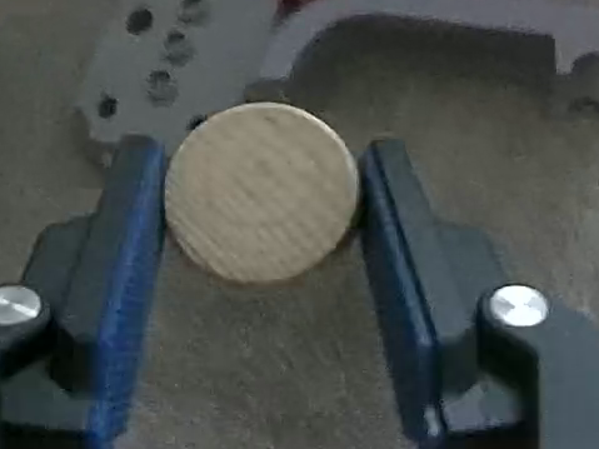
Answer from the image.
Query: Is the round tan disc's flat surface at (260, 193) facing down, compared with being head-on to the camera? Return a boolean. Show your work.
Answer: Normal (right, down, forward): [-0.04, -0.32, -0.95]
Result: false
